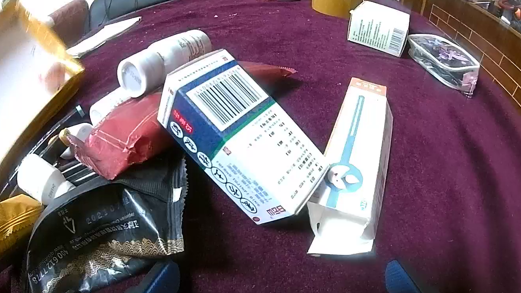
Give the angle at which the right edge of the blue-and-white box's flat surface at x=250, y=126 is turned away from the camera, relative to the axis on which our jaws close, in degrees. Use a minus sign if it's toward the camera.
30
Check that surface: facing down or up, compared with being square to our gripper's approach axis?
up
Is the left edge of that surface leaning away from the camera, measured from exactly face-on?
no
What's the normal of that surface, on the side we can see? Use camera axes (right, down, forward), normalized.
x=0.43, y=-0.36, z=-0.83
